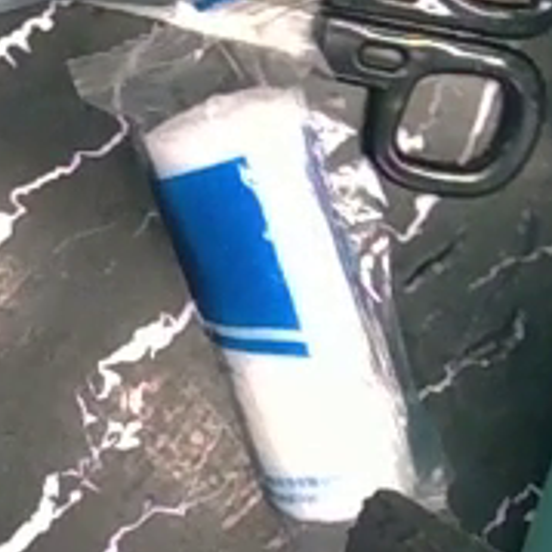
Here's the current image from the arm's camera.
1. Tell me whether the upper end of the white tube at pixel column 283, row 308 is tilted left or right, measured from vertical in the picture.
left
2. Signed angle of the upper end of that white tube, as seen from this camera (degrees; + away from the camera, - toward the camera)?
-18
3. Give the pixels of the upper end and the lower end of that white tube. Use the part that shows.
column 214, row 99 and column 352, row 520
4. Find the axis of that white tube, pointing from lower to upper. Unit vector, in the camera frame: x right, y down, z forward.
[-0.30, -0.91, -0.28]
